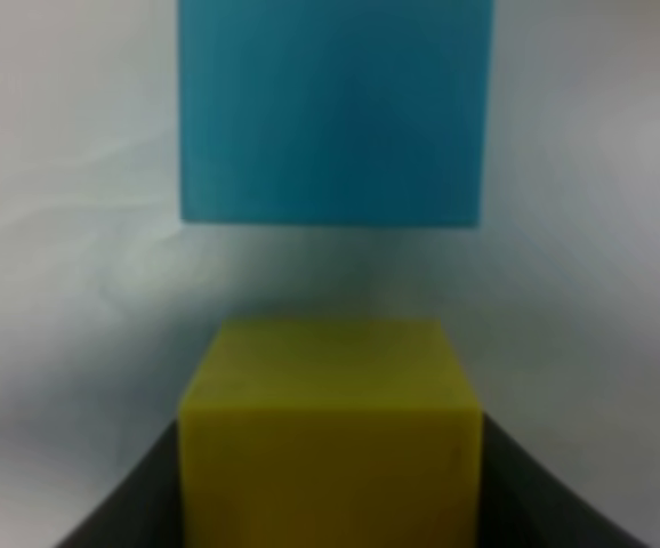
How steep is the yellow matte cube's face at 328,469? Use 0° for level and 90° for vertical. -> 4 deg
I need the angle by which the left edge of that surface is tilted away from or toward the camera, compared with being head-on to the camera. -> 3 deg toward the camera
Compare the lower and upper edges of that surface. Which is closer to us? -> The upper edge
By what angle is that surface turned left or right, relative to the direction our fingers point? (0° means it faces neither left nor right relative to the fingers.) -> 2 deg left
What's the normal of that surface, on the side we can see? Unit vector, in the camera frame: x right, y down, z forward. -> (0.05, 0.18, -0.98)
